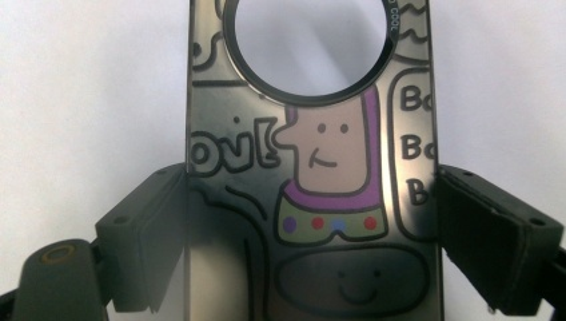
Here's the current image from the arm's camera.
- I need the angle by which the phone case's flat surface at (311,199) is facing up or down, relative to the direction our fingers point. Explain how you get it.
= Normal (right, down, forward): [-0.03, -0.06, -1.00]
Fingers: [-0.01, -0.31, 0.95]
Result: 21 degrees up
